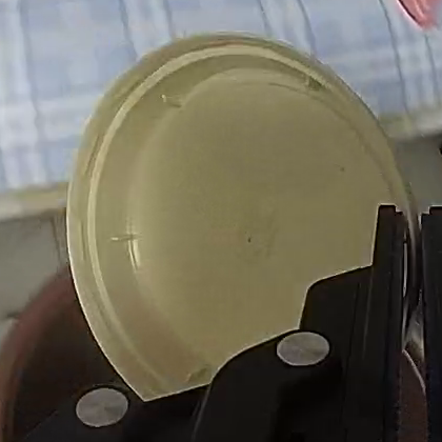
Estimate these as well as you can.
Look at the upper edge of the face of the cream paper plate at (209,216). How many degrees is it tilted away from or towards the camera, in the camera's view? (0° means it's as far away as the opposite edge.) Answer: 7 degrees towards the camera
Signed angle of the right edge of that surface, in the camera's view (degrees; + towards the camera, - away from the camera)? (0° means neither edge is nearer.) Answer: 16
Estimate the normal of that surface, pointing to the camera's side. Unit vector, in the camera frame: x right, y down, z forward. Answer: (-0.26, 0.12, -0.96)
